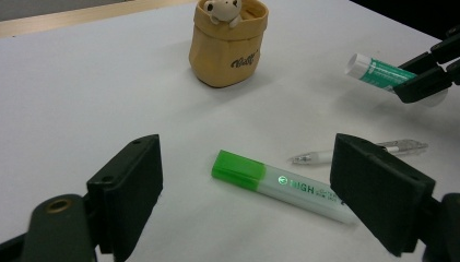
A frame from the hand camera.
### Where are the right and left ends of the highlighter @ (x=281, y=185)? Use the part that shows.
(x=359, y=213) and (x=214, y=161)

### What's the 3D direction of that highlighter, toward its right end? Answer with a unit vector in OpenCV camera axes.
(0.94, 0.31, -0.15)

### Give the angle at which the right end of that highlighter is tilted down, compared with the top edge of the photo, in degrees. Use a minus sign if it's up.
20

